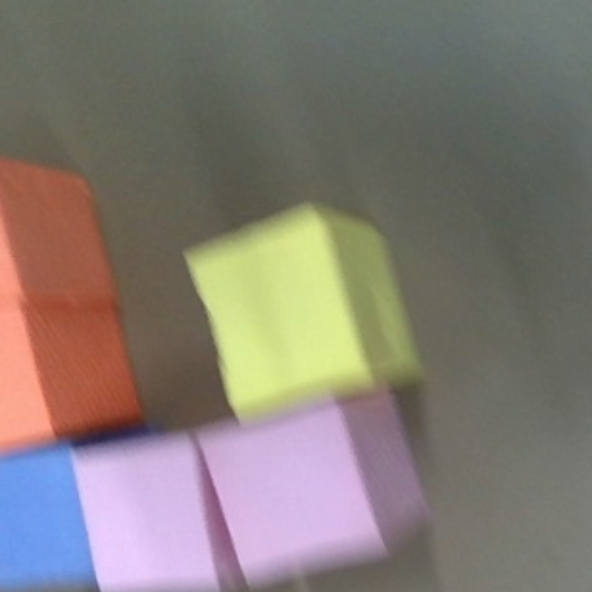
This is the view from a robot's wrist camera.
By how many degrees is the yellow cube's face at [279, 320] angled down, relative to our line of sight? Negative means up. -1
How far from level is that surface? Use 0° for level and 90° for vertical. 2°
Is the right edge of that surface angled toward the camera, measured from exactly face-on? Yes
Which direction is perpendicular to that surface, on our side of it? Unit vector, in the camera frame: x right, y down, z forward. x=-0.43, y=-0.04, z=-0.90
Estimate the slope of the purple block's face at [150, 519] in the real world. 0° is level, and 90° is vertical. 2°
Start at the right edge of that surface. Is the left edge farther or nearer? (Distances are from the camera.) Farther
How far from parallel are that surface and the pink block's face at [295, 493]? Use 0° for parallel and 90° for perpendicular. 1°
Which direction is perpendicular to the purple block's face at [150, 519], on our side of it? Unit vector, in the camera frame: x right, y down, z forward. x=-0.46, y=-0.07, z=-0.88
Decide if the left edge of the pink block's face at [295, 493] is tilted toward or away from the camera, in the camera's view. Away
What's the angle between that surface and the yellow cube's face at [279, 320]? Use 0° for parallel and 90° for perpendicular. 2°
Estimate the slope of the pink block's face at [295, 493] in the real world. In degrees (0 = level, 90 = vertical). 1°
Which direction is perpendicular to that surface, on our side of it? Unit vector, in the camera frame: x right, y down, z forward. x=-0.46, y=-0.06, z=-0.89
